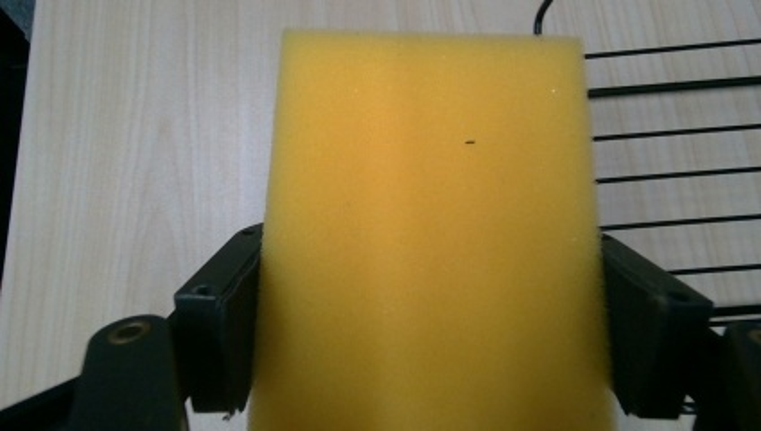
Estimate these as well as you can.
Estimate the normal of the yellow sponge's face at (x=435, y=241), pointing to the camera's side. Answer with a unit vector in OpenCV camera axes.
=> x=0.00, y=-0.17, z=-0.99
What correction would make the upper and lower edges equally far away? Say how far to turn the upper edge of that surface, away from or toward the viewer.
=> turn it toward the viewer by 6°
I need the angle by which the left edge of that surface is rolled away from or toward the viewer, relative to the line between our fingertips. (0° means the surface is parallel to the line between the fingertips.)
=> away from the viewer by 1°
